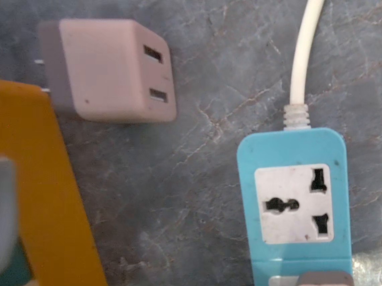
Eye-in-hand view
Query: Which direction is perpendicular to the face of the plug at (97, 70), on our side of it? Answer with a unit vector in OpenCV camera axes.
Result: (-0.50, 0.02, -0.86)
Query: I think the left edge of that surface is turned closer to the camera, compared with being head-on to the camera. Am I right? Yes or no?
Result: No.
